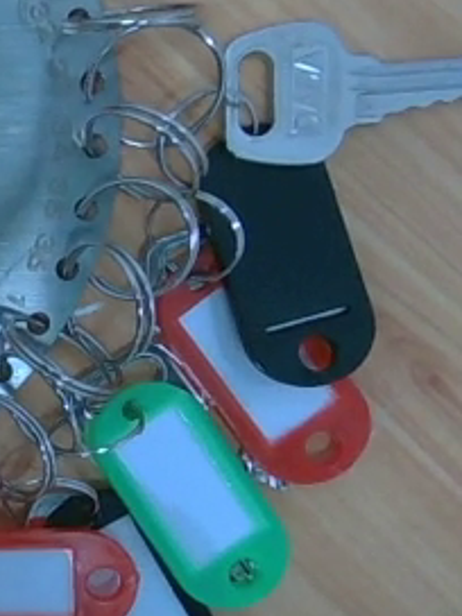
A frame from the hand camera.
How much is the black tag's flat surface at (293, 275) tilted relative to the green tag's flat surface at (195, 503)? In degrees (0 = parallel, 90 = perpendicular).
8 deg
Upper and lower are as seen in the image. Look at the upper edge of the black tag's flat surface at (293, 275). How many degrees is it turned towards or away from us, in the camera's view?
6 deg away
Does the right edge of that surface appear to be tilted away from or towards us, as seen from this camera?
away
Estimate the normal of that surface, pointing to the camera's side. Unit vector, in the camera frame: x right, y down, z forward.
x=0.31, y=-0.07, z=-0.95
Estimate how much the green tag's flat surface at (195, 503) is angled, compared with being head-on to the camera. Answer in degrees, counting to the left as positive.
-20
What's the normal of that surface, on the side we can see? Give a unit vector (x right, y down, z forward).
x=0.37, y=0.06, z=-0.93
